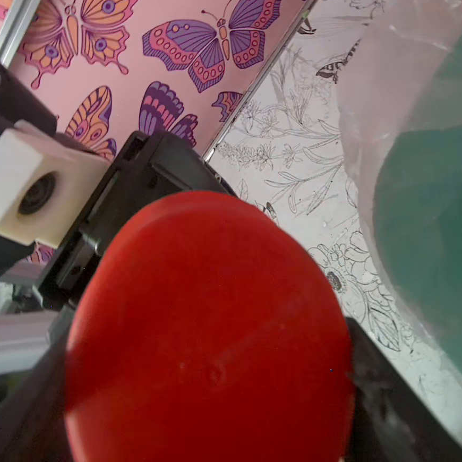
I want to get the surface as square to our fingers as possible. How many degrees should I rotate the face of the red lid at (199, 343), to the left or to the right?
turn it to the left by 6 degrees
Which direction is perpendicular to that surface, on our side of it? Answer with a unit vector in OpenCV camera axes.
x=0.13, y=0.00, z=-0.99
